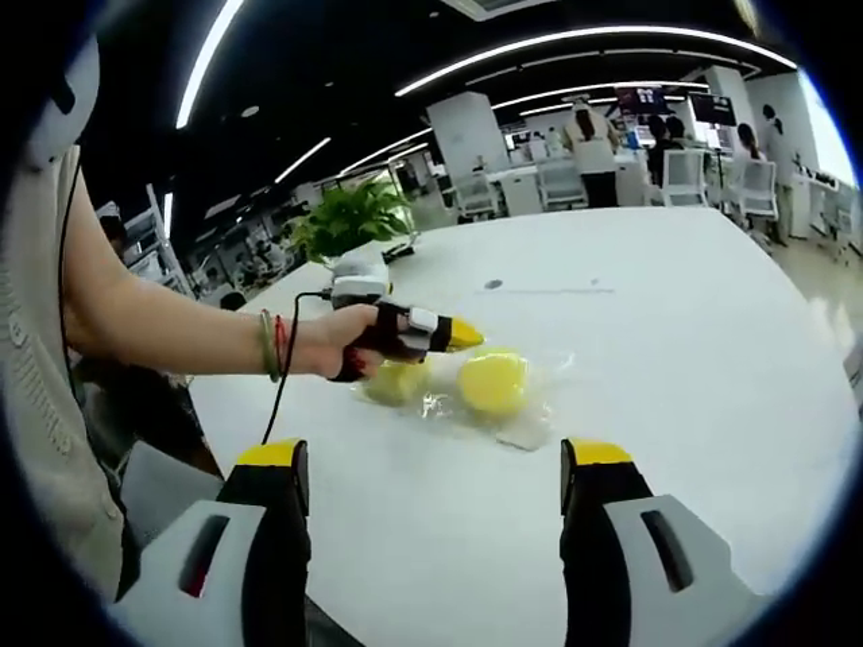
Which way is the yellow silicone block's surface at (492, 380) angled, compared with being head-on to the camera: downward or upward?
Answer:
upward
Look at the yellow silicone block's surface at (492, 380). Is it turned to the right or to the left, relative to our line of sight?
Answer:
to the left
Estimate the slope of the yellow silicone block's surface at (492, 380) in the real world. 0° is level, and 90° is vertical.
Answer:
12°
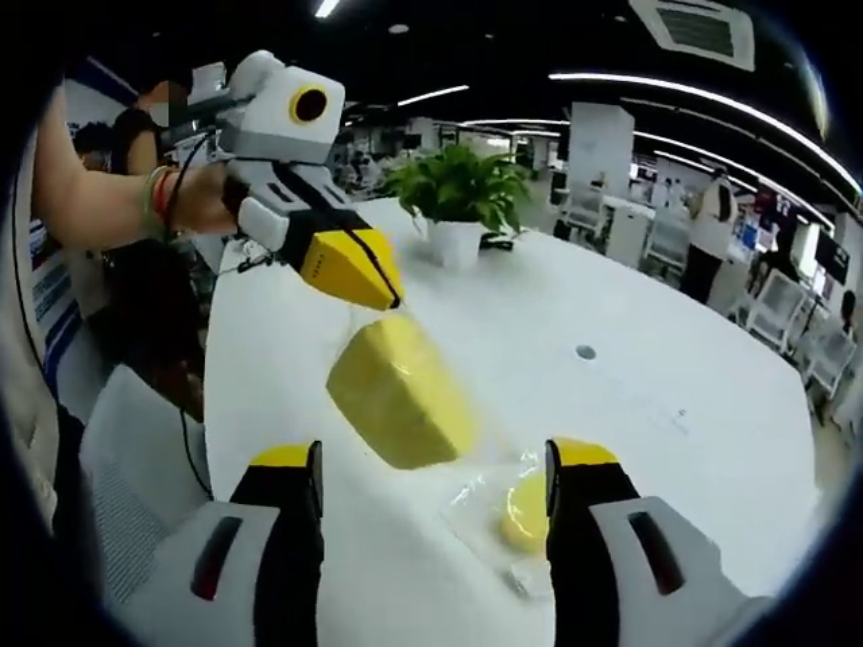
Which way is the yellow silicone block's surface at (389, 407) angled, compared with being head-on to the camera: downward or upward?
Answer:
downward
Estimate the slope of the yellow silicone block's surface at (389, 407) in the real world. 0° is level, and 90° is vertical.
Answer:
71°
